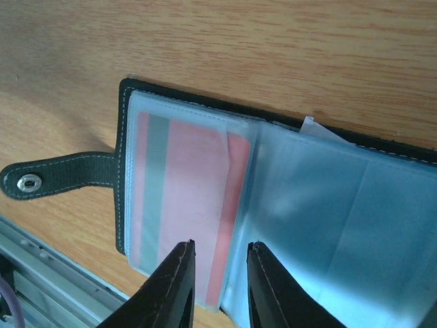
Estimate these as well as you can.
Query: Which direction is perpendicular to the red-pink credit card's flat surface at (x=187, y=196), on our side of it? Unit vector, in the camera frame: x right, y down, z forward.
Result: (-0.45, 0.25, -0.86)
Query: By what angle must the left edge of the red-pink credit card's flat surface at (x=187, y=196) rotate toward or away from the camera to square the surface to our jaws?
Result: turn it toward the camera by 26 degrees
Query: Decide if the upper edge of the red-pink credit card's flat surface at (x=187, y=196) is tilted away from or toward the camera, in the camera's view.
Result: toward the camera
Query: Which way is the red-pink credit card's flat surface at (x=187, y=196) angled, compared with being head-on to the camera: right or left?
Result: left
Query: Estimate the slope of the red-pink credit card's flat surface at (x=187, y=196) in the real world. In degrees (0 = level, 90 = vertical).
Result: 1 degree
